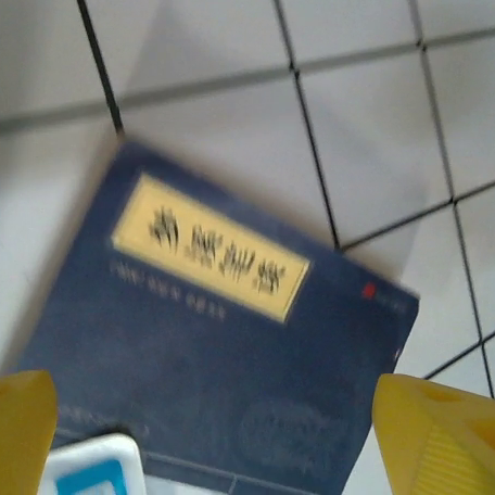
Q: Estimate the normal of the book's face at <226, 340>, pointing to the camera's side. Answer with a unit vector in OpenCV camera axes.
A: (0.46, 0.09, -0.88)
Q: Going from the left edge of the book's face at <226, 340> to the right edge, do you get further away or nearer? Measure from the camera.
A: further away
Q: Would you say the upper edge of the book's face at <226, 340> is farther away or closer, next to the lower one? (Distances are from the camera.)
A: closer
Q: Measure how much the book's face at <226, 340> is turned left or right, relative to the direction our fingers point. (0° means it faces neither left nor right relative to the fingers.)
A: right by 24 degrees
